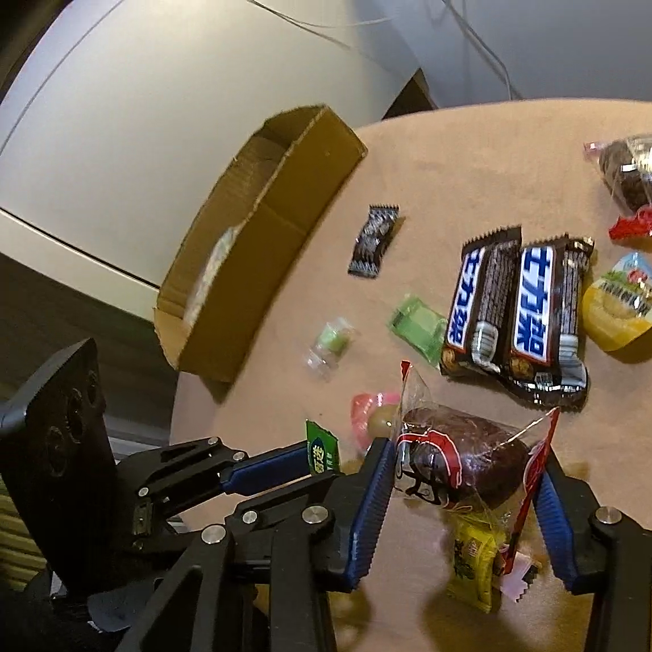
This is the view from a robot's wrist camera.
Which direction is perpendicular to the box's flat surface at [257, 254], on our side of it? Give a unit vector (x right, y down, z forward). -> (0.60, 0.38, -0.70)
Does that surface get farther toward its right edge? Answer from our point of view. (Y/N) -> Y
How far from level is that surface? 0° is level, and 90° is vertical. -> 84°.
